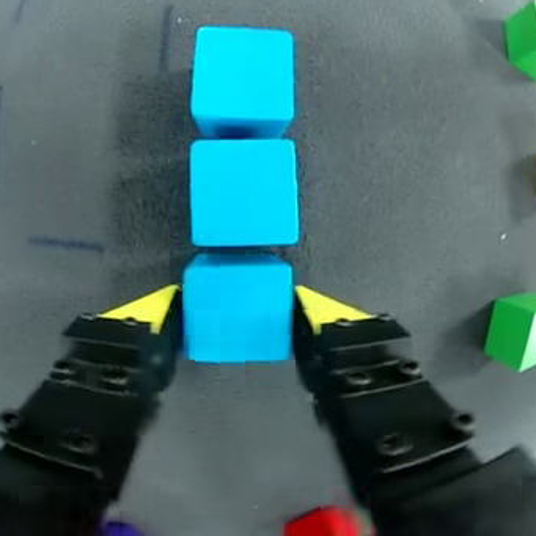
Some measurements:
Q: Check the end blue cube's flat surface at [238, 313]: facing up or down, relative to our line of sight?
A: down
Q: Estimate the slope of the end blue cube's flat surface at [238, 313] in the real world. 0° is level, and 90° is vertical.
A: 2°
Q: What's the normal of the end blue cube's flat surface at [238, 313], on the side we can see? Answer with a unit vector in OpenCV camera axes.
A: [0.12, 0.17, -0.98]
